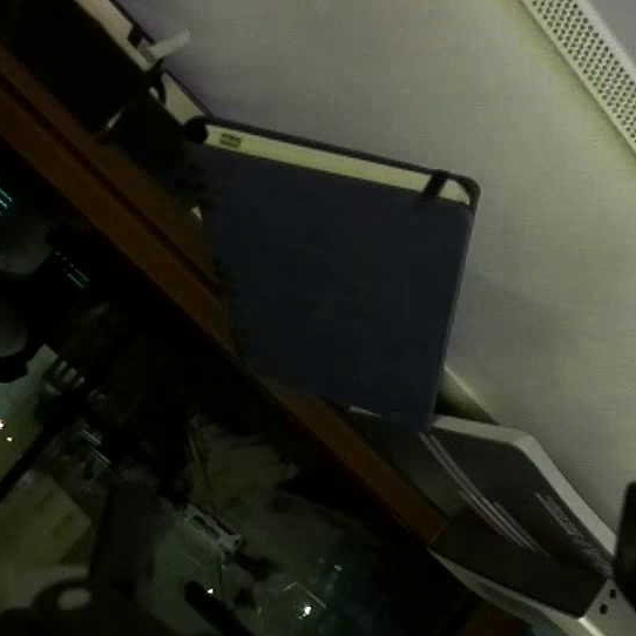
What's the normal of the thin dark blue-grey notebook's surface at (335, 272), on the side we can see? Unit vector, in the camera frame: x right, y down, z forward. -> x=-0.44, y=0.72, z=-0.53
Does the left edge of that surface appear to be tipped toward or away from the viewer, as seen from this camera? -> Away.
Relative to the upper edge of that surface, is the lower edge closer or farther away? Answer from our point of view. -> Farther away.
